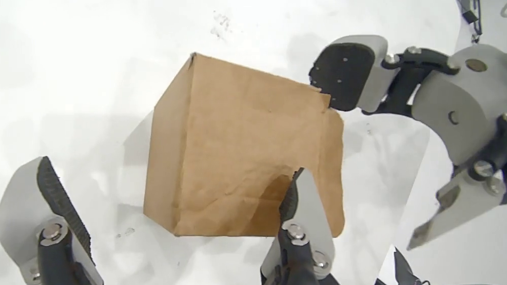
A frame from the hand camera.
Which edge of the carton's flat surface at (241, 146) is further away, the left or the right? The right edge
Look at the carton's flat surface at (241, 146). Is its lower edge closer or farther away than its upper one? Closer
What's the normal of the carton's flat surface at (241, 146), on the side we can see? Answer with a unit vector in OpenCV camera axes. x=0.55, y=-0.16, z=-0.82
